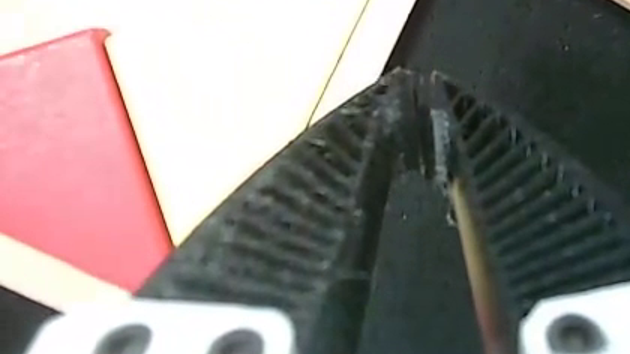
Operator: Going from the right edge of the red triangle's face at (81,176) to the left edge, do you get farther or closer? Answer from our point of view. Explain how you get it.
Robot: Normal (right, down, forward): (-0.14, 0.18, -0.97)
Result: Farther.
